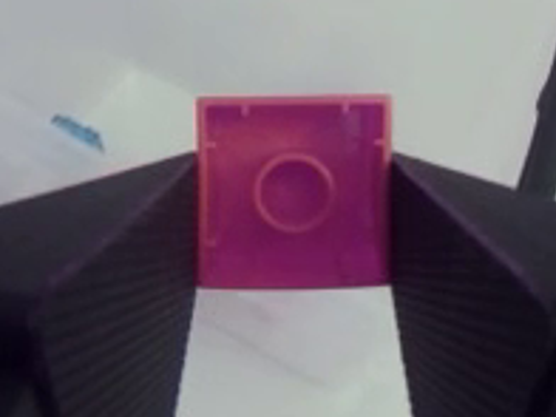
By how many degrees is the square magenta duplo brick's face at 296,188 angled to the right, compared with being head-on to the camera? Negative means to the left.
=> -1
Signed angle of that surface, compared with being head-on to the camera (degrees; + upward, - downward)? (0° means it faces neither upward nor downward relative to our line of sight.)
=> -7
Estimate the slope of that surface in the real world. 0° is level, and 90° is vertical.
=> 38 deg
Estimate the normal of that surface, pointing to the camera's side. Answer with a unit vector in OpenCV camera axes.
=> [-0.04, 0.14, -0.99]
